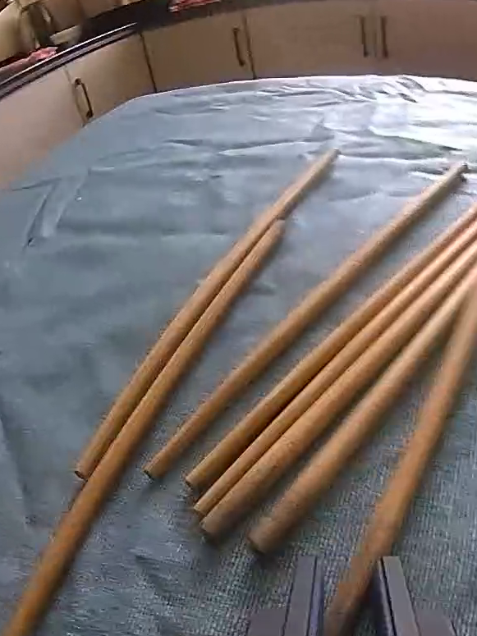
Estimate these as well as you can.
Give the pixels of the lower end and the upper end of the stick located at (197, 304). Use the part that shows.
(77, 475) and (334, 148)

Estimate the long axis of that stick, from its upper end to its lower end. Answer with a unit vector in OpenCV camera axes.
x=-0.44, y=0.64, z=-0.62

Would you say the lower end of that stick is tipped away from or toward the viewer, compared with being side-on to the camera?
Toward.

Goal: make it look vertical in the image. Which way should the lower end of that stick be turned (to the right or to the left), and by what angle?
Turn it right by 38°.

